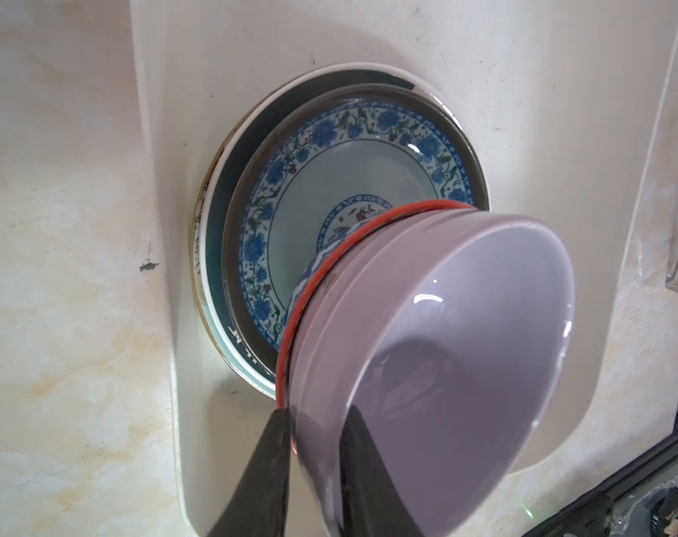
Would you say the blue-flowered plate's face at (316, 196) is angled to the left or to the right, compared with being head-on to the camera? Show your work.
Normal (right, down, forward): [0.39, 0.26, -0.88]
Result: right
